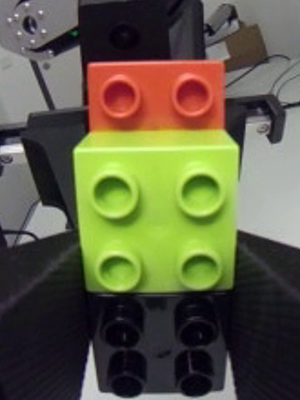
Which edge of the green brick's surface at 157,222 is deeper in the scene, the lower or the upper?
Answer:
the lower edge
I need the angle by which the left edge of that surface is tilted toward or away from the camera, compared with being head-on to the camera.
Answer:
0 degrees
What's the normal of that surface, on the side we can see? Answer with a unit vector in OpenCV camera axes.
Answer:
(-0.02, 0.27, -0.96)
